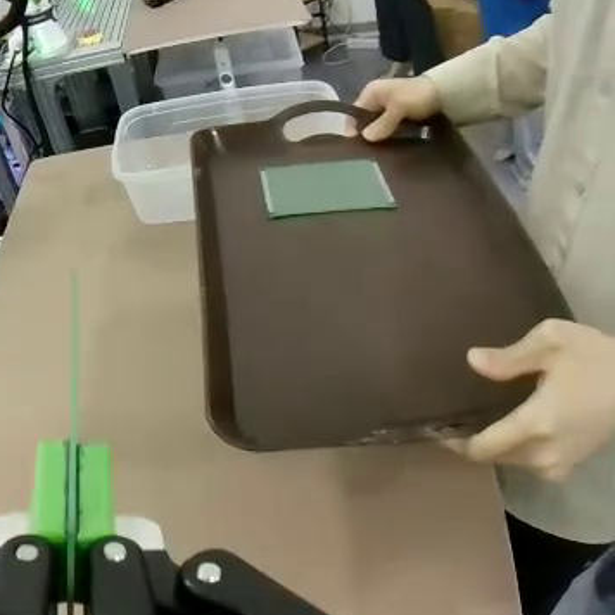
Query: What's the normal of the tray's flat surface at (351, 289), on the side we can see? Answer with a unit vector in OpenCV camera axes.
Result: (0.03, -0.70, -0.71)
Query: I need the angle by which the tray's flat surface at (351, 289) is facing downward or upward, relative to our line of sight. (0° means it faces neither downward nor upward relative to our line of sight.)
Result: up by 46°
